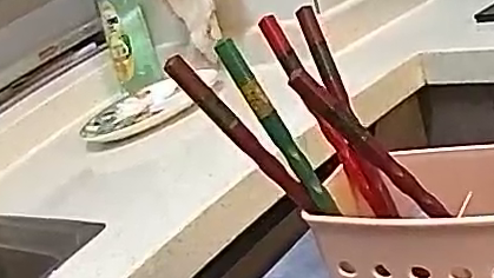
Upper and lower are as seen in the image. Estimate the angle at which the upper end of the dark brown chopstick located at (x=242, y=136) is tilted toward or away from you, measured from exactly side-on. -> toward by 19 degrees
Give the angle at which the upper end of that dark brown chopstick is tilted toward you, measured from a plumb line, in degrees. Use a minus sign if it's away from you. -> 3
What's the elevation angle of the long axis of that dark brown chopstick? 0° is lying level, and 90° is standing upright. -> 66 degrees
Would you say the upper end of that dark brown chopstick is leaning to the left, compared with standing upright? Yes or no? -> yes
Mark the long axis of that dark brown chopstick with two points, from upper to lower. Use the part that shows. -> (x=168, y=59) and (x=318, y=213)
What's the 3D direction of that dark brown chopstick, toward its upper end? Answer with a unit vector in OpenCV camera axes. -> [-0.68, -0.66, -0.33]
